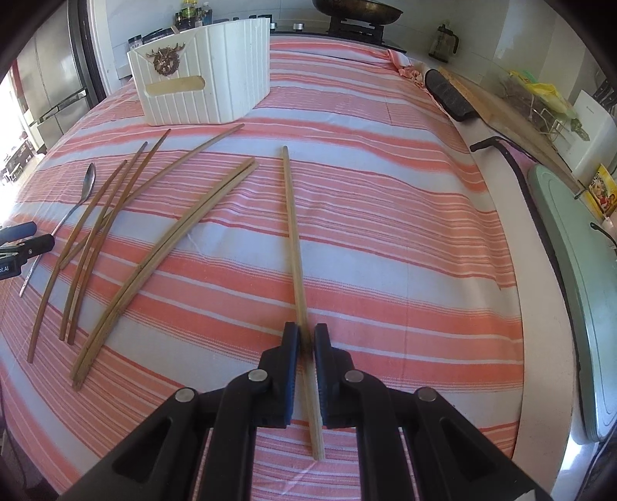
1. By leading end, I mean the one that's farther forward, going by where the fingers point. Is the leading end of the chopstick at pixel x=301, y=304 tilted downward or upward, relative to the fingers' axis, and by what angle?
48° upward
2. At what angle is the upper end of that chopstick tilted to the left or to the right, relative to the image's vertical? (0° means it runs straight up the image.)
6° to the left
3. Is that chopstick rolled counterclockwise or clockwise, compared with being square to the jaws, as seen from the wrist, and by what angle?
9° counterclockwise
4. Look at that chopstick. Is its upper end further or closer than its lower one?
further
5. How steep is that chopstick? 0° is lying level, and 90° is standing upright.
0°
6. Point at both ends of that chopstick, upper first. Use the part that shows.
x=284, y=146 and x=320, y=460
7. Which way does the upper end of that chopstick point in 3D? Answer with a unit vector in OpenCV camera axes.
[-0.12, -0.85, 0.51]
